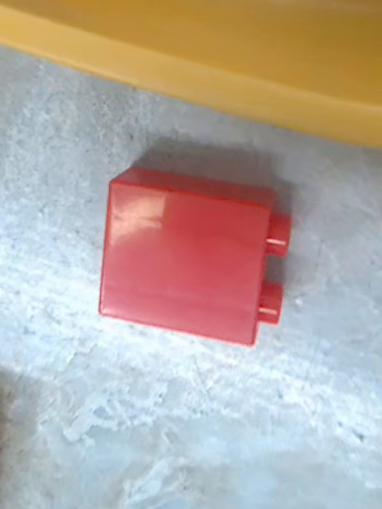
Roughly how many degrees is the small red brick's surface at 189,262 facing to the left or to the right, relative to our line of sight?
14° left
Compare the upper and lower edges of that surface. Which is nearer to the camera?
upper
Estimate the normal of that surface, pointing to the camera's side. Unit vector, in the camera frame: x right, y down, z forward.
[-0.22, 0.30, -0.93]
